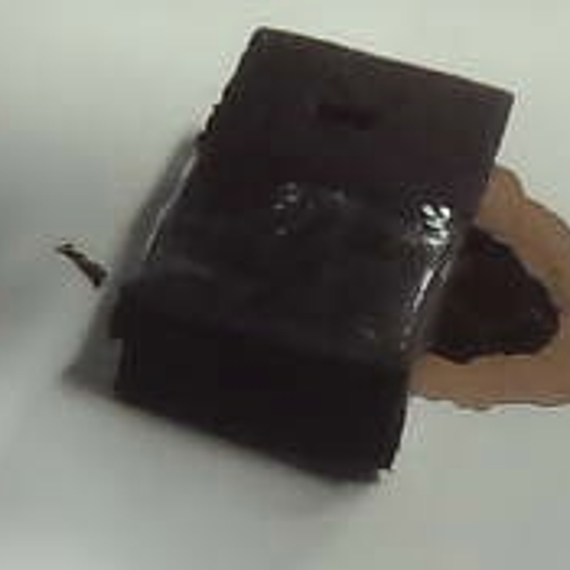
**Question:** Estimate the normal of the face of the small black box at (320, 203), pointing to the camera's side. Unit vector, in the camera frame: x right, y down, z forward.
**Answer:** (0.26, -0.72, -0.65)

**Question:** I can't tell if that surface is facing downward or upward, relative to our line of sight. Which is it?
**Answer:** up

